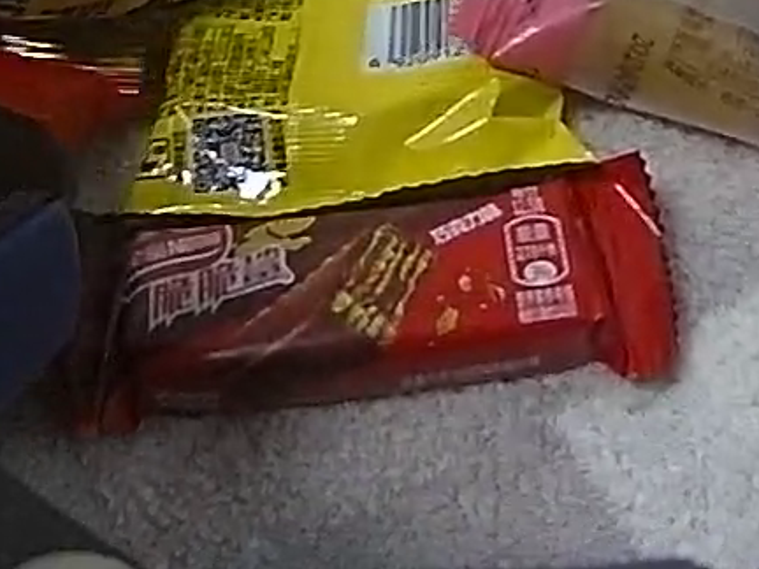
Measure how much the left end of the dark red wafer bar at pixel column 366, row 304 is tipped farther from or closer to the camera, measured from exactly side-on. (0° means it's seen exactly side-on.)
farther from the camera by 3 deg

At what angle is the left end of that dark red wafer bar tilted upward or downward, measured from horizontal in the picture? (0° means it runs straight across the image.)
downward by 7 deg

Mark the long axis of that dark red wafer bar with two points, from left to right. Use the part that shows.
column 62, row 335 and column 668, row 259

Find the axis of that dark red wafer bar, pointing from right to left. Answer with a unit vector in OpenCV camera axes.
x=-0.99, y=0.13, z=0.04

